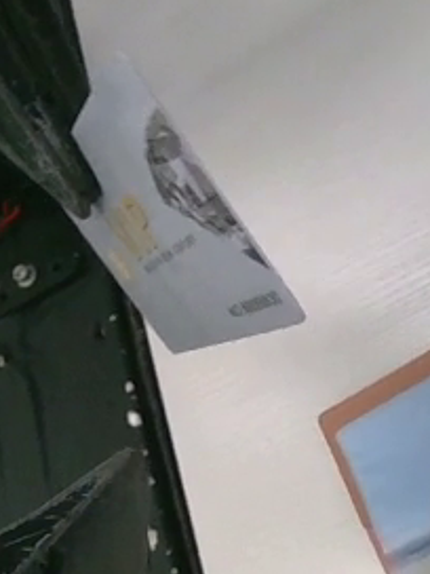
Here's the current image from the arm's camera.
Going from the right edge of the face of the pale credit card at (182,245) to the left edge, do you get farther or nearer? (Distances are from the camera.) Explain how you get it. Normal (right, down, forward): x=-0.75, y=0.50, z=-0.43
Result: farther
